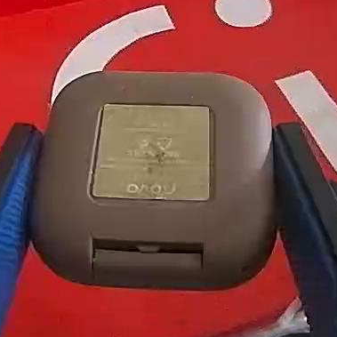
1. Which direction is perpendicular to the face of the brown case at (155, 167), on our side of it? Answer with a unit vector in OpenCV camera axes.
(-0.02, -0.45, -0.89)
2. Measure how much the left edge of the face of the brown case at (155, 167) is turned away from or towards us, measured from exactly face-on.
away by 2°
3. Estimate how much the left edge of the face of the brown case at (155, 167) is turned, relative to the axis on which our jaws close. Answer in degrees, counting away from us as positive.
3
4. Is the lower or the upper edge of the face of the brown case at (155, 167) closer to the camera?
lower
